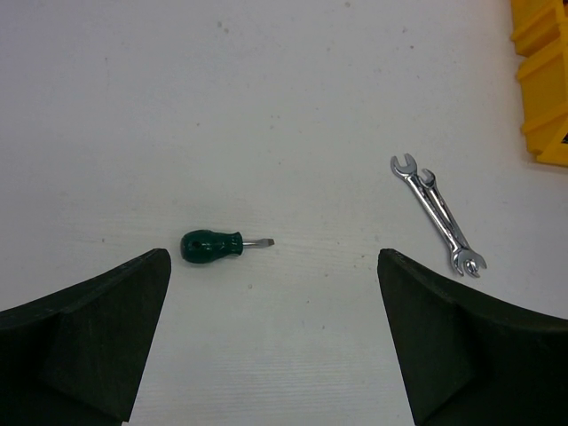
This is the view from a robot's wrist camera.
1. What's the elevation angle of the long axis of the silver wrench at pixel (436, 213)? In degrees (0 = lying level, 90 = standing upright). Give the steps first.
Ends: upper (397, 154); lower (478, 277)
Axis, lower to upper (right, down, forward): [-0.53, -0.84, 0.10]
Up: [0.23, -0.23, -0.95]
Result: 1°
